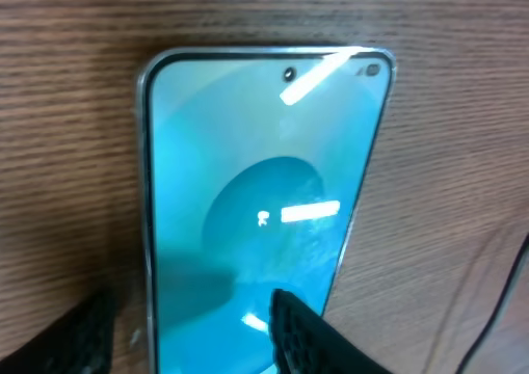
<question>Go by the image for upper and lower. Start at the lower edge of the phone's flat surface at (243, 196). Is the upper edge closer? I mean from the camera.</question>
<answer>Yes.</answer>
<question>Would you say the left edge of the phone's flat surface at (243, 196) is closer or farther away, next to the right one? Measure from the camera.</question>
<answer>Closer.</answer>
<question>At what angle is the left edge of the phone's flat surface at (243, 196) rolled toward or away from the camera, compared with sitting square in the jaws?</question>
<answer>Toward the camera by 20 degrees.</answer>
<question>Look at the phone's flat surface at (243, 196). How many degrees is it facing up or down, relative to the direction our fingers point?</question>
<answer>Down by 1 degree.</answer>
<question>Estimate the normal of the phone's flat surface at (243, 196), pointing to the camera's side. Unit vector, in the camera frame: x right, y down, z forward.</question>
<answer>[0.50, 0.43, -0.75]</answer>
